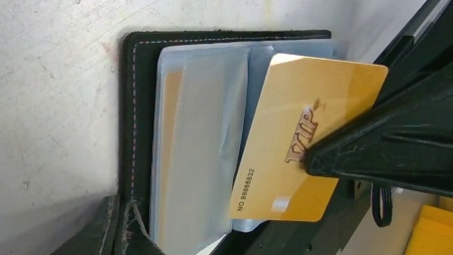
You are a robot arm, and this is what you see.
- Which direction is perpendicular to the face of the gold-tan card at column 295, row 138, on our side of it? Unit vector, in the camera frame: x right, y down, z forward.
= [0.34, 0.44, -0.83]
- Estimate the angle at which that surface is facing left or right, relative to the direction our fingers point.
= 10° right
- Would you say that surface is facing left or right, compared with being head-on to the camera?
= Right
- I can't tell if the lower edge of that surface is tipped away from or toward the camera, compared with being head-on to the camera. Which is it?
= Away from the camera
